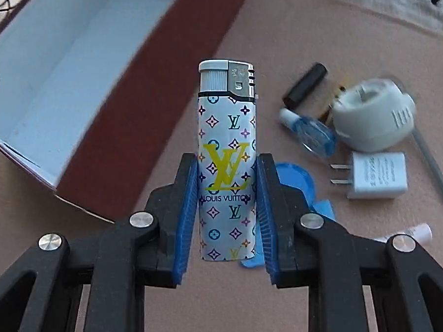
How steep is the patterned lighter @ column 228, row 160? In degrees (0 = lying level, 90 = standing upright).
24°.
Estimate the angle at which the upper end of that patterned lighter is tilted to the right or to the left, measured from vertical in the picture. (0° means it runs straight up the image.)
Left by 1°.
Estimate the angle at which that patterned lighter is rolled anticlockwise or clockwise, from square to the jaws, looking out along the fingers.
Anticlockwise by 1°.
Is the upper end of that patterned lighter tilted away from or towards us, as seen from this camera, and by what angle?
Towards by 5°.
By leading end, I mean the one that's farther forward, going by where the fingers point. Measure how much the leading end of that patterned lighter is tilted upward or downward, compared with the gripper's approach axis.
Up by 65°.
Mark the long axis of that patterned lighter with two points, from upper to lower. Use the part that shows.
column 226, row 59 and column 229, row 260
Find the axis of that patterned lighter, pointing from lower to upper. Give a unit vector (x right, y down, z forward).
[-0.01, -1.00, -0.09]
